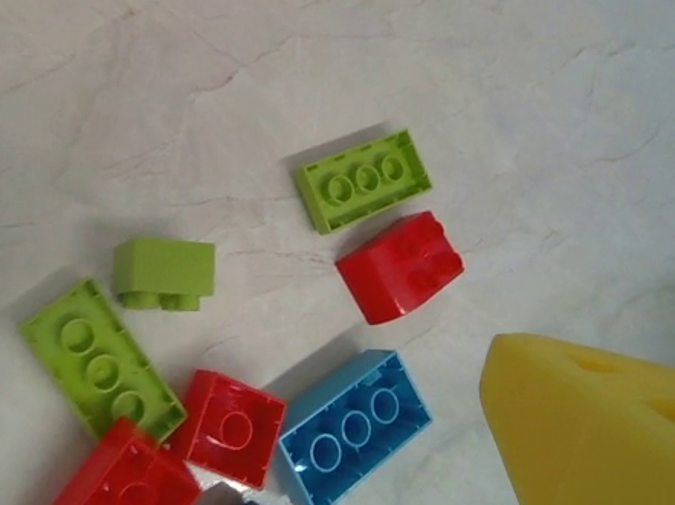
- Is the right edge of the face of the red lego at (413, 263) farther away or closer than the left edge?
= Farther away
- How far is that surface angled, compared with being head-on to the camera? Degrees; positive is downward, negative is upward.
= -6
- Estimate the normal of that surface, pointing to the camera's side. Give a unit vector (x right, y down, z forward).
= x=0.48, y=-0.09, z=-0.87
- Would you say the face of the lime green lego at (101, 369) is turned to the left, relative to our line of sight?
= No
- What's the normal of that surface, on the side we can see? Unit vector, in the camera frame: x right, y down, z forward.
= x=0.52, y=-0.15, z=-0.84
